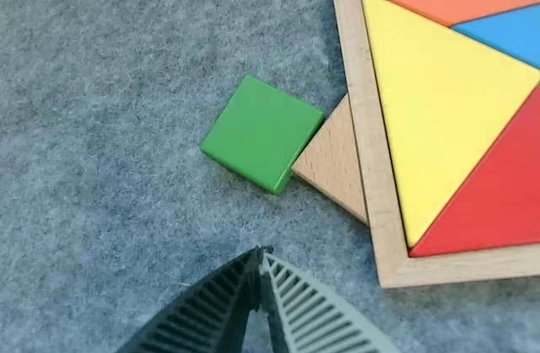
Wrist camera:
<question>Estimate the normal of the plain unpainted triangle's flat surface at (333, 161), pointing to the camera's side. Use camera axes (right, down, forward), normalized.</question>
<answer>x=-0.22, y=-0.23, z=-0.95</answer>
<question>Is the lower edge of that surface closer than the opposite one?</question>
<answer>yes</answer>
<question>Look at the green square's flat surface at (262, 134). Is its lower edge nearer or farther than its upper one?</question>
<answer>nearer</answer>
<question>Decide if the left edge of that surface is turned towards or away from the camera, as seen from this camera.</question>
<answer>away</answer>
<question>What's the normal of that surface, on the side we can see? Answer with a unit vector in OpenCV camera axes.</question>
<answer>x=-0.23, y=-0.23, z=-0.95</answer>
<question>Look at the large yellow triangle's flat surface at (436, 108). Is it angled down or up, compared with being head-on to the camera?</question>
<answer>up</answer>
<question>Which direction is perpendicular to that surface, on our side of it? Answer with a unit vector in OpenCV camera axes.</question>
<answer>x=-0.30, y=-0.24, z=-0.93</answer>
